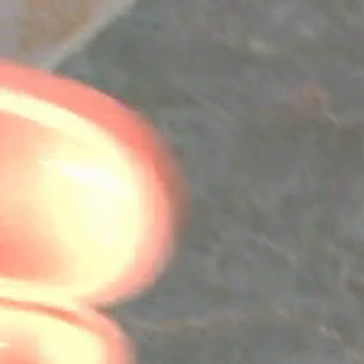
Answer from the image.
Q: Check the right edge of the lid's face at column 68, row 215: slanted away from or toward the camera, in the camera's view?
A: toward the camera
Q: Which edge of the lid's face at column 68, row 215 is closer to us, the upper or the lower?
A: the upper edge
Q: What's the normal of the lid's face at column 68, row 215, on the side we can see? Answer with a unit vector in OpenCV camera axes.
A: x=-0.47, y=0.24, z=-0.85
